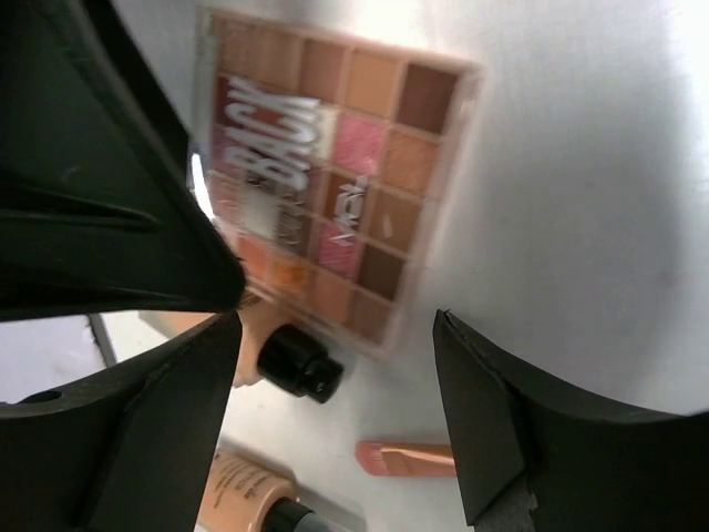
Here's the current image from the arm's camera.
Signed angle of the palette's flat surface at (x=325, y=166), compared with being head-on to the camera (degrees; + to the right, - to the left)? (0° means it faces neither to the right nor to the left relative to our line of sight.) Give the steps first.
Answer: Normal (right, down, forward): [-0.53, 0.26, -0.81]
Result: -36
